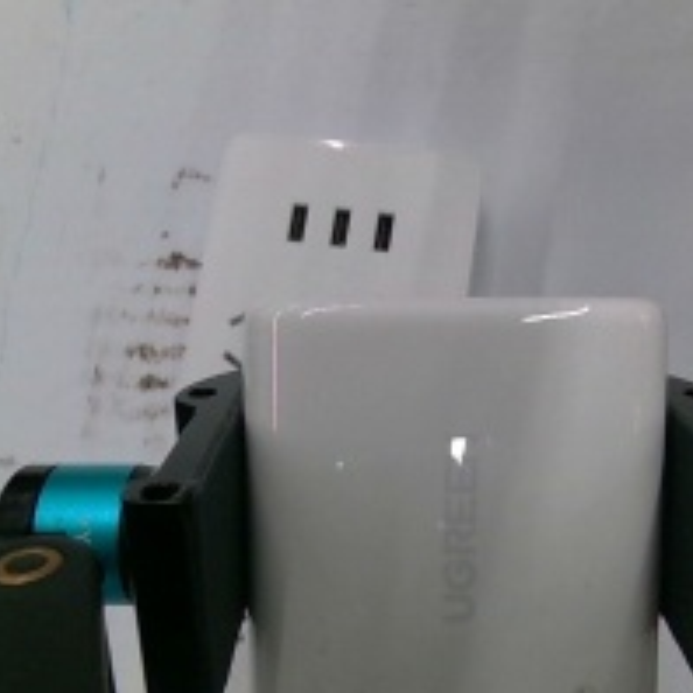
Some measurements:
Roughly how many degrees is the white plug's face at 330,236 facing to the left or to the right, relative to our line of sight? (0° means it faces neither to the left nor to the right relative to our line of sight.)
left by 9 deg
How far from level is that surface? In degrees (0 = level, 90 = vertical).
0 deg
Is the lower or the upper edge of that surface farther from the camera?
upper
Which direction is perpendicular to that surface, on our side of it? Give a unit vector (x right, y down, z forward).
x=-0.13, y=-0.23, z=-0.97
